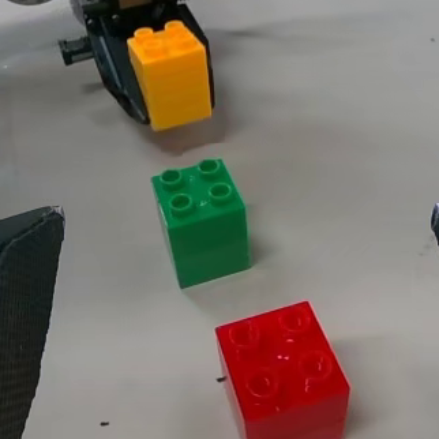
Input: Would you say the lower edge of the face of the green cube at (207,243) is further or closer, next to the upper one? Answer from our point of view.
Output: Further
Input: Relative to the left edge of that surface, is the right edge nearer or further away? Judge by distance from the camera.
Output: Further away
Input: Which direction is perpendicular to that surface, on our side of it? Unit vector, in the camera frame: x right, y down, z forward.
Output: [0.29, 0.69, -0.66]
